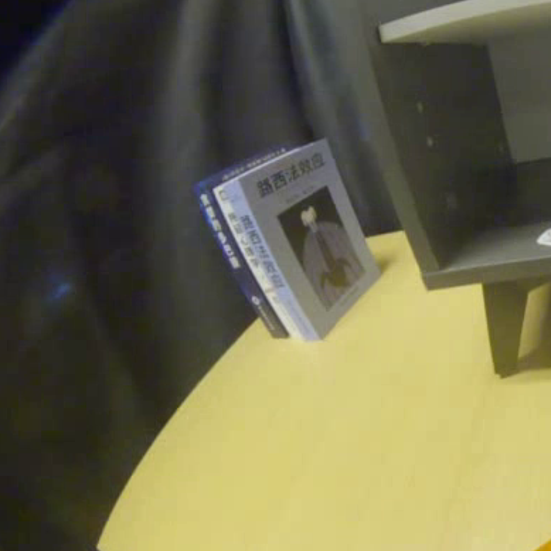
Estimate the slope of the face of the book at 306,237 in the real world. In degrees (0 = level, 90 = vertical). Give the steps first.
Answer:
Normal (right, down, forward): x=0.61, y=-0.11, z=-0.78
Up: x=-0.49, y=-0.82, z=-0.29
Result: 89°
